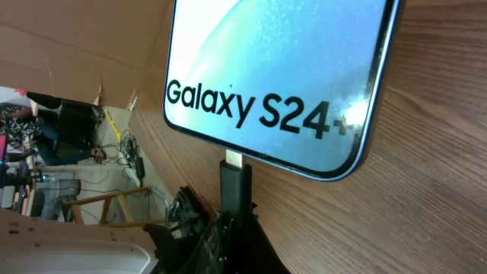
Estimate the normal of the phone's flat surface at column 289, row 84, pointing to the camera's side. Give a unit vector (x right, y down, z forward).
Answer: x=-0.53, y=-0.02, z=-0.85
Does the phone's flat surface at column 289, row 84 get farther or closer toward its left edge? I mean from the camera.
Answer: farther
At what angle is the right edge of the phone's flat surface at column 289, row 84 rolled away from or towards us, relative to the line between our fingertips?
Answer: 32° towards us
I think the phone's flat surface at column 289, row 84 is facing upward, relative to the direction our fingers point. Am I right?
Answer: yep
